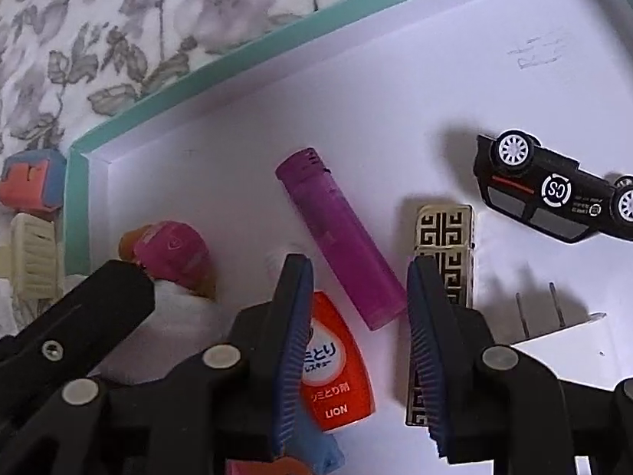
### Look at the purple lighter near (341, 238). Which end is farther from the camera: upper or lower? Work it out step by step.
Ends: lower (393, 320); upper (292, 154)
Axis, upper to lower (right, down, forward): x=0.46, y=0.80, z=-0.37
Result: upper

